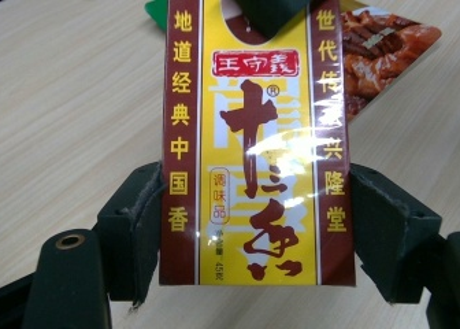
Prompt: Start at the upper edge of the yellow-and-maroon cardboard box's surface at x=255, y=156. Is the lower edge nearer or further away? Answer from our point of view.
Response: nearer

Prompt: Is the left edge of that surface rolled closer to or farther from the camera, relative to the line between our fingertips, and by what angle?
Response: farther by 3 deg

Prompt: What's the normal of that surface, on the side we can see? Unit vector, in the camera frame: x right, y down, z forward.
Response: x=-0.04, y=-0.16, z=-0.99

